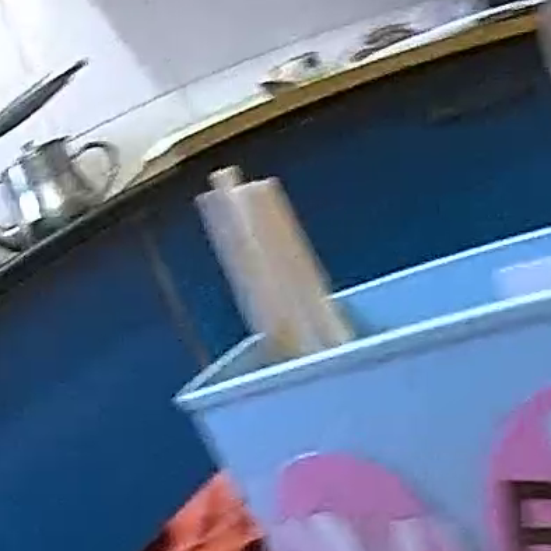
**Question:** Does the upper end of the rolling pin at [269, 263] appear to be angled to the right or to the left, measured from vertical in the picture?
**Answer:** to the left

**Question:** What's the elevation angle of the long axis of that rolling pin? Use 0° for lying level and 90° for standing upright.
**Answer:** 64 degrees

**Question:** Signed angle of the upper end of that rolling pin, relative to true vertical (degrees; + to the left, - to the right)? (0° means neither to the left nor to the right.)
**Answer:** 1

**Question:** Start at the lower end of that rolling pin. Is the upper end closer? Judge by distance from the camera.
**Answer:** no

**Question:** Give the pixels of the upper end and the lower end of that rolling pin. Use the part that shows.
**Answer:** [224, 166] and [315, 359]

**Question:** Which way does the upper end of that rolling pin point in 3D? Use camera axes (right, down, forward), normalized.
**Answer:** [-0.42, -0.84, 0.34]

